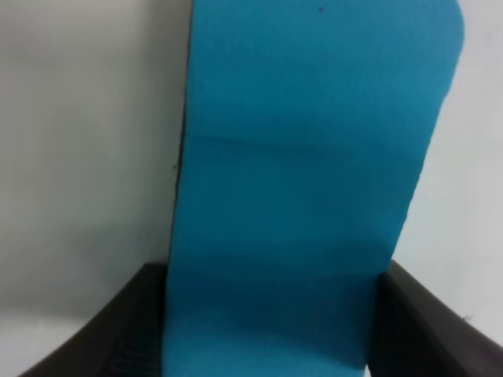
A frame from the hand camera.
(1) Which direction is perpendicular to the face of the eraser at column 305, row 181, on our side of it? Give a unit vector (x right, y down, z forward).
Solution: [0.08, 0.28, -0.96]
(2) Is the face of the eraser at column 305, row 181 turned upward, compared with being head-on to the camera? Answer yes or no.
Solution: No
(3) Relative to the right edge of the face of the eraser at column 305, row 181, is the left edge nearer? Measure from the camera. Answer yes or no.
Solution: Yes
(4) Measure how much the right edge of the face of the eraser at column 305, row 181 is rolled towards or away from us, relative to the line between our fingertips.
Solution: 4° away
